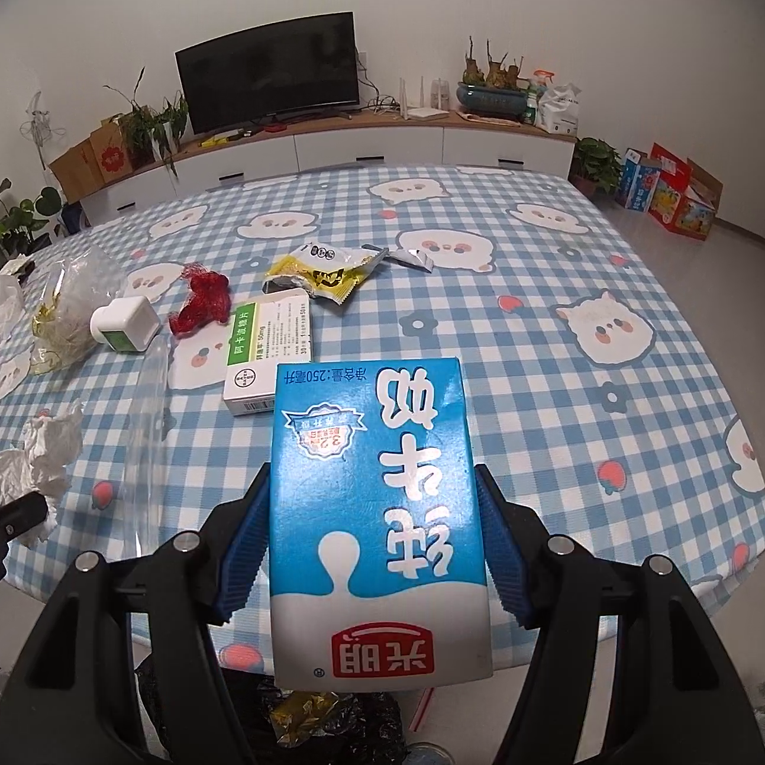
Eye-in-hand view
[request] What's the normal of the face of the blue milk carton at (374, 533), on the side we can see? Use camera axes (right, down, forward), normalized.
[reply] [0.02, -0.47, -0.88]
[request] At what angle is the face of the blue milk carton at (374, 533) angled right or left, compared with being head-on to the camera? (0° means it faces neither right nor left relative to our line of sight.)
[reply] 0 degrees
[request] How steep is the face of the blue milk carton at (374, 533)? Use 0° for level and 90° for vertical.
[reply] 9 degrees
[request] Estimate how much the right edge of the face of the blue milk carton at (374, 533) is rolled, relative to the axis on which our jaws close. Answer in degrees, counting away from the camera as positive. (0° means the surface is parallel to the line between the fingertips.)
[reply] 0
